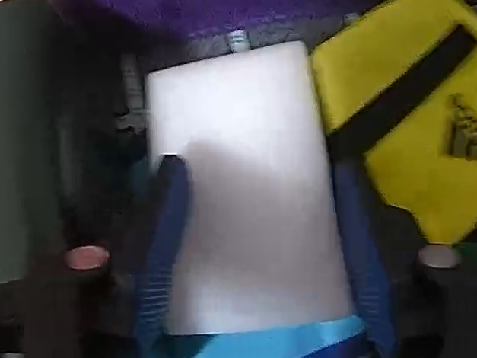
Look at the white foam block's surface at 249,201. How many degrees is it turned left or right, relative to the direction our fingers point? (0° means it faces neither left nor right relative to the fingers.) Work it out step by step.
Normal (right, down, forward): x=-0.18, y=-0.16, z=-0.97
Fingers: x=0.03, y=-0.52, z=0.85
Result: 11° left
